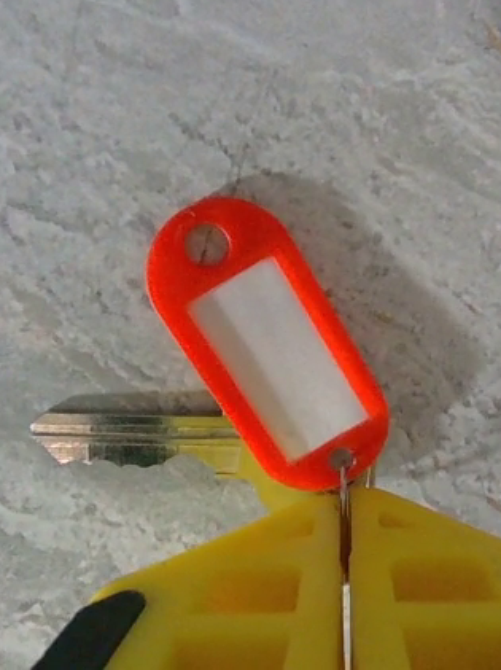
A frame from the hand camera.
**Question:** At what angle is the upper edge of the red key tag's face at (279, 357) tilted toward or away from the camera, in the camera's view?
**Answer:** Toward the camera by 17°.

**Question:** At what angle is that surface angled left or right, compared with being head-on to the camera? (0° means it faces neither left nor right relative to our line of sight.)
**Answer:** Right by 5°.

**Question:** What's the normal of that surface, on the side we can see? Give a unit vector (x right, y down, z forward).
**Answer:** [0.04, 0.25, -0.97]

